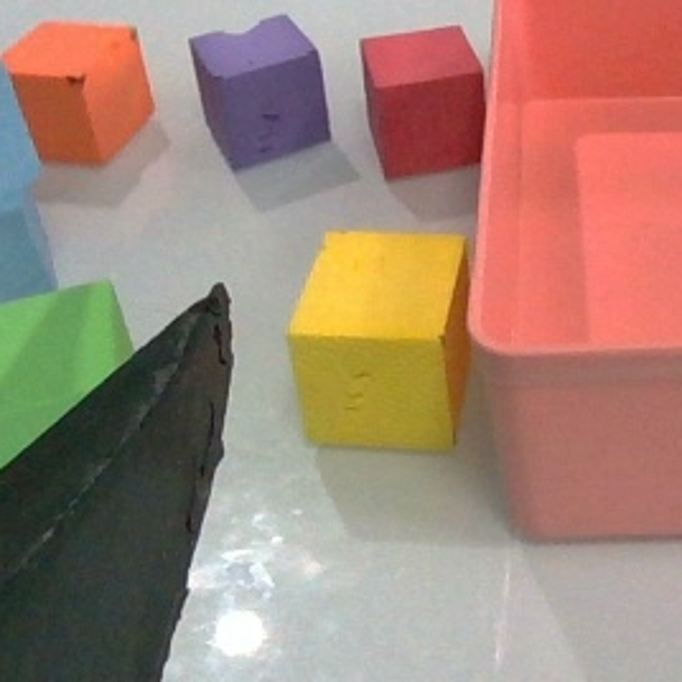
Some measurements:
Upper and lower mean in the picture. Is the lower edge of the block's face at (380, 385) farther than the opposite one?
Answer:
yes
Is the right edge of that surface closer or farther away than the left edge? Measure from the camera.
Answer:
closer
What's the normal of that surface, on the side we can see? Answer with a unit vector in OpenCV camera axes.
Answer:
[-0.25, 0.70, -0.67]
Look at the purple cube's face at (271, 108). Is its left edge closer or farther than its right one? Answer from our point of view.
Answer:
closer
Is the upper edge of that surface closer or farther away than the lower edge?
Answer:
closer
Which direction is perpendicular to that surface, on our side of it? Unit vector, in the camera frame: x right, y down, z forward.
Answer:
[0.35, 0.63, -0.69]
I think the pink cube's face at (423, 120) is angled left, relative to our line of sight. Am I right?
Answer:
no
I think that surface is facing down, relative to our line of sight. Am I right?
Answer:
yes
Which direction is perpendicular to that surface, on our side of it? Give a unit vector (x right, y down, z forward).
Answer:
[0.10, 0.70, -0.71]
